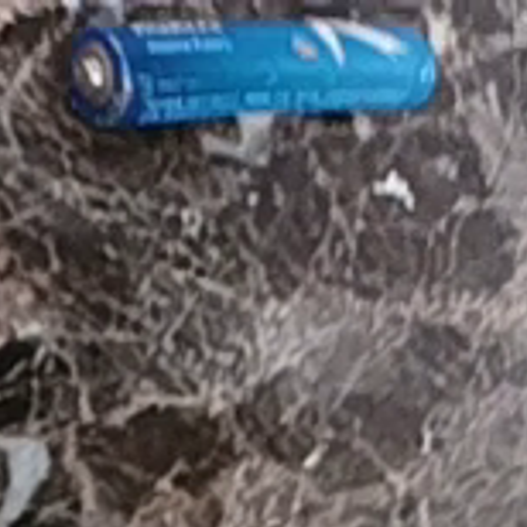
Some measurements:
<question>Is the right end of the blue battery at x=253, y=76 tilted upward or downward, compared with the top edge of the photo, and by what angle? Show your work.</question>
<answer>Ends: right x=437, y=77; left x=71, y=85
Result: 1° up</answer>
